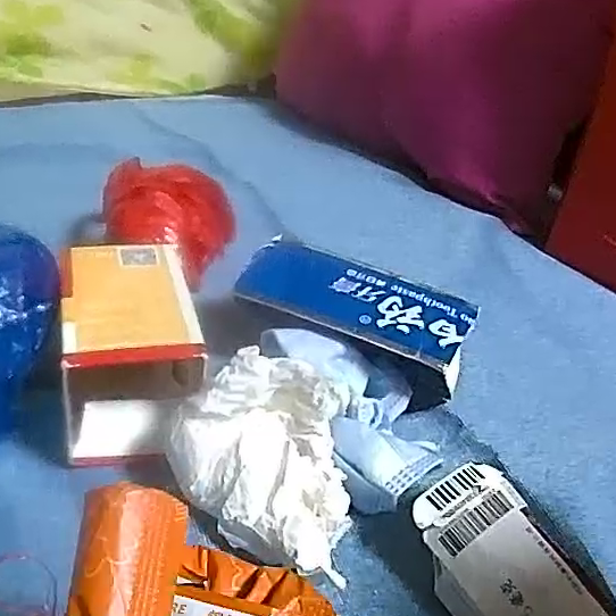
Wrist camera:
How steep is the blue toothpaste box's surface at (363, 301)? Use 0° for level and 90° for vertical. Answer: 19°
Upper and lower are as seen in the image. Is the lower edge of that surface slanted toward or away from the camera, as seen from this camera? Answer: toward
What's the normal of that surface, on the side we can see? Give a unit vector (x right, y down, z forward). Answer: [0.00, -0.70, -0.71]
